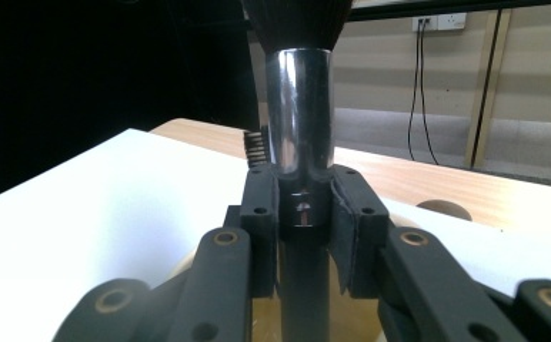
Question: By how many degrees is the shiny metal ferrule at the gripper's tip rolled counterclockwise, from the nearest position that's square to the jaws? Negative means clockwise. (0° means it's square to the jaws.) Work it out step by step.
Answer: Ends: upper (297,49); lower (306,225)
Axis, lower to upper (right, down, forward): (-0.08, -0.96, -0.26)
Fingers: (-0.01, -0.31, 0.95)
Result: 5

